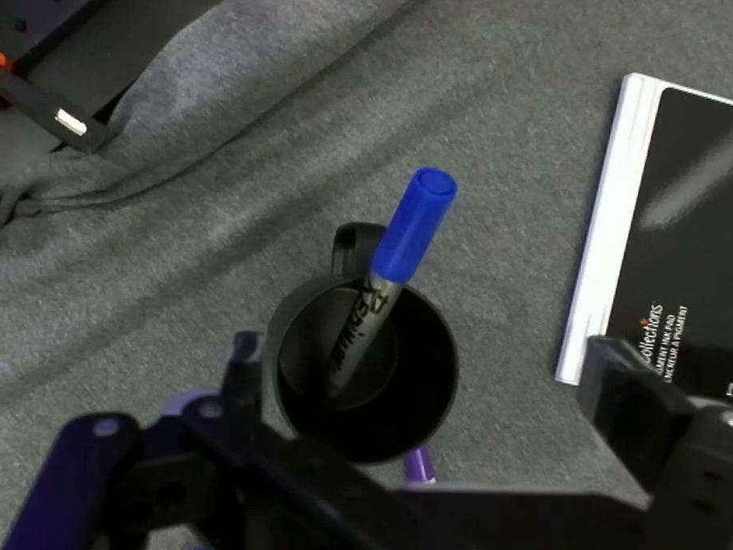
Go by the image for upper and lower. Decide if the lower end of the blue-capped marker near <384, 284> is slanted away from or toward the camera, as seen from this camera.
Away from the camera

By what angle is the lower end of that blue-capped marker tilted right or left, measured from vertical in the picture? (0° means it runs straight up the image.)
27° left

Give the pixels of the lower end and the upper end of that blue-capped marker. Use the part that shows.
<328, 394> and <441, 170>

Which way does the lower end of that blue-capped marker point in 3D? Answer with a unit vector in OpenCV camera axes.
x=-0.29, y=0.63, z=0.72

